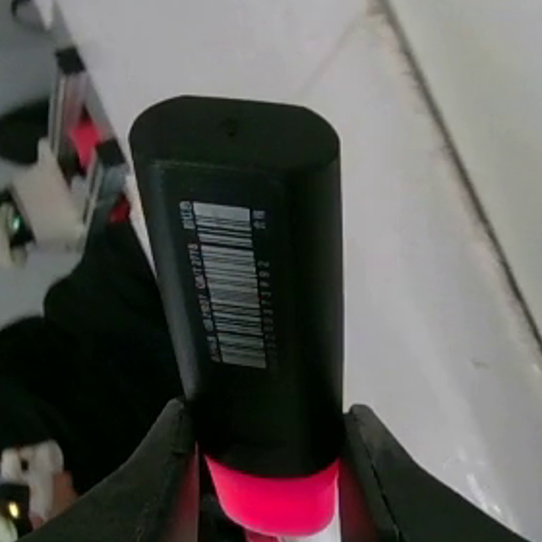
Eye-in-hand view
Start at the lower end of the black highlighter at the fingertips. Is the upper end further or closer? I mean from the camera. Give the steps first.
Ends: upper (226, 90); lower (284, 538)
Axis, lower to upper (right, down, forward): x=-0.07, y=-0.72, z=-0.70
Result: closer
